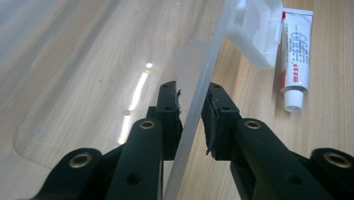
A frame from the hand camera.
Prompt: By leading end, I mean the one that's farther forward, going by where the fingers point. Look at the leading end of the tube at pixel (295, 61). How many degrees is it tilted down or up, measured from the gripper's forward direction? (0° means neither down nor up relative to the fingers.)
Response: 46 deg up

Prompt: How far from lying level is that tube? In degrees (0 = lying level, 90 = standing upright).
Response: 4 deg

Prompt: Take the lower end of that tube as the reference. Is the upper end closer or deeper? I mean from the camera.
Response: deeper

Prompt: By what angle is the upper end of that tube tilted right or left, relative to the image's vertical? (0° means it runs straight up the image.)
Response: 4 deg right

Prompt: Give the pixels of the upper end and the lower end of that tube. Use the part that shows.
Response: (299, 5) and (292, 112)

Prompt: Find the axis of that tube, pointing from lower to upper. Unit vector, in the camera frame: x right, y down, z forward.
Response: [0.33, -0.85, 0.42]

